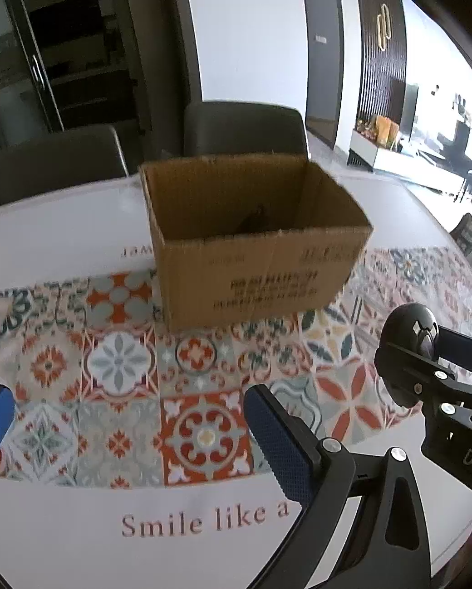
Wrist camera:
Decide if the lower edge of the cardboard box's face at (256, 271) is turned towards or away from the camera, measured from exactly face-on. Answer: Away
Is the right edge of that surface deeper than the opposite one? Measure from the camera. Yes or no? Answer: Yes
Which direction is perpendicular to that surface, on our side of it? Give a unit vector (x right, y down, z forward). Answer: x=0.25, y=0.80, z=-0.54
